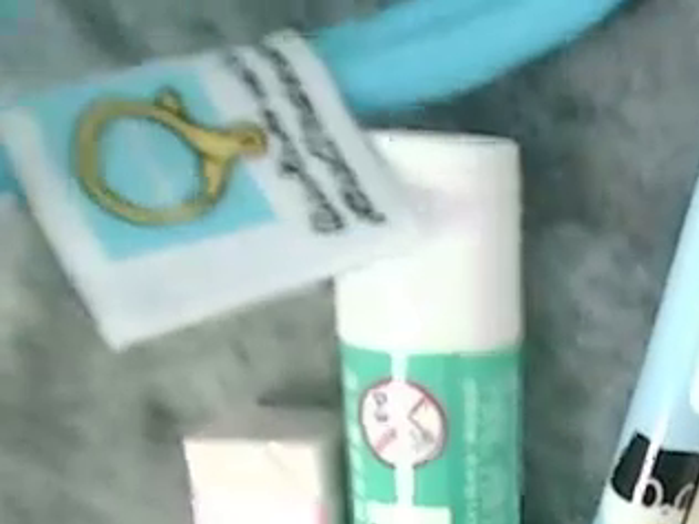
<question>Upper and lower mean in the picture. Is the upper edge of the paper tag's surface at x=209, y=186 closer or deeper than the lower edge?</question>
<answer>Deeper.</answer>
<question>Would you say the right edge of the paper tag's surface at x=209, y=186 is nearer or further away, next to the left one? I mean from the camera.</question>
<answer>Further away.</answer>
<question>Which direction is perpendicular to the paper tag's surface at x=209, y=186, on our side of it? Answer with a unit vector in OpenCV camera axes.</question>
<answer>(0.24, -0.40, -0.88)</answer>
